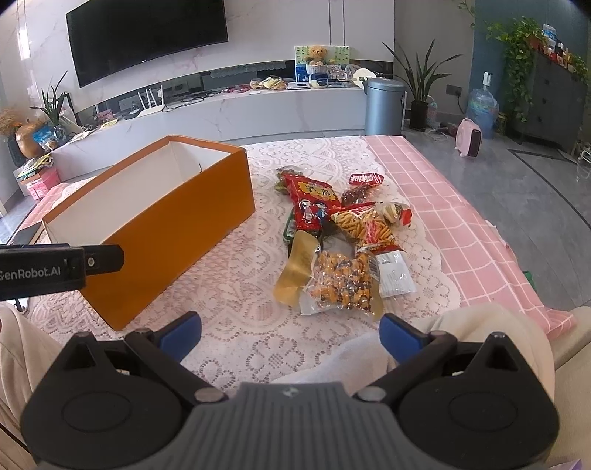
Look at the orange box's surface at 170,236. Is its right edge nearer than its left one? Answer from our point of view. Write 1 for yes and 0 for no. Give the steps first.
Normal (right, down, forward): [0.84, 0.37, -0.39]
Result: 0

